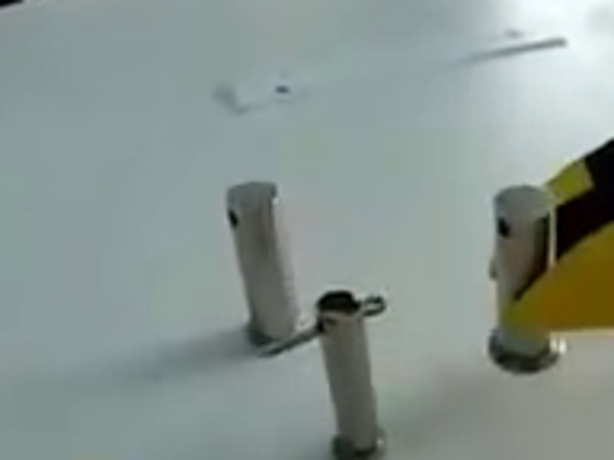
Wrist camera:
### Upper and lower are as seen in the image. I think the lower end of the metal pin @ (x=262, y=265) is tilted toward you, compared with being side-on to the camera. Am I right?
no

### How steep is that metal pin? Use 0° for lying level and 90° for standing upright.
89 degrees

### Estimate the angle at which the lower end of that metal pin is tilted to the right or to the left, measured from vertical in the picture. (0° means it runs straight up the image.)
10 degrees to the right

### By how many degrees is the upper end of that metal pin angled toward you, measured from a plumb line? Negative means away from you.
-1

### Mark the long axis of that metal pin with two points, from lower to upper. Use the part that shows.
(x=279, y=348) and (x=248, y=182)

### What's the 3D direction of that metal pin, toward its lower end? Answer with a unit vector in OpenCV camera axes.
[0.11, 0.84, 0.53]

